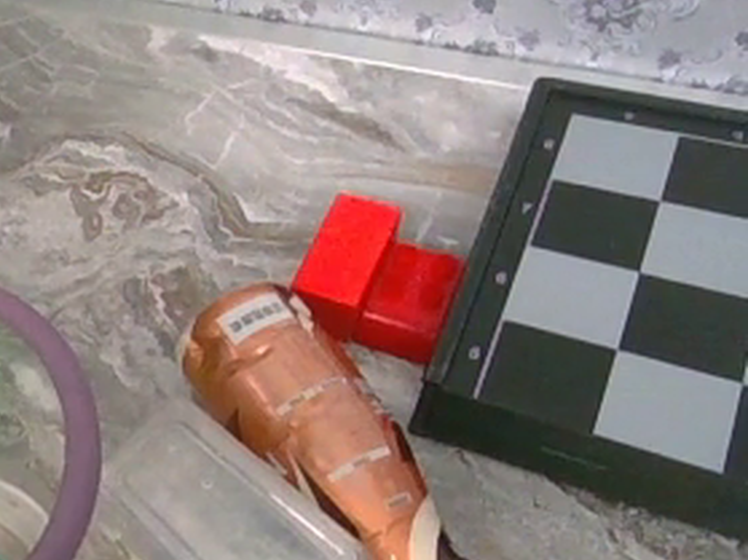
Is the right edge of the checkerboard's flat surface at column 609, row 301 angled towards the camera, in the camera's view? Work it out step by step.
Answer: Normal (right, down, forward): x=0.10, y=-0.60, z=-0.79
Result: No.
